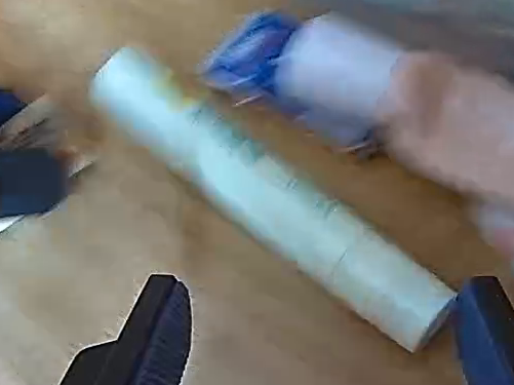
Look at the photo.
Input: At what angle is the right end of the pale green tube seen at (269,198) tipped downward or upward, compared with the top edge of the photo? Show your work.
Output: Ends: right (440,328); left (102,63)
Result: down by 38 degrees
